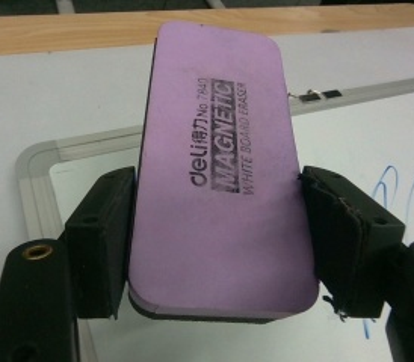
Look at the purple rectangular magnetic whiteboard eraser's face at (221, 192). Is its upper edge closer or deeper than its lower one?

Deeper

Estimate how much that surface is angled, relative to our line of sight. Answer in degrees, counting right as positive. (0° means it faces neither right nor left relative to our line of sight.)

15

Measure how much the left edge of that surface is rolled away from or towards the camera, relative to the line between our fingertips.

8 degrees towards the camera

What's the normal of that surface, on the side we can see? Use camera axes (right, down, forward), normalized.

(0.20, -0.47, -0.86)

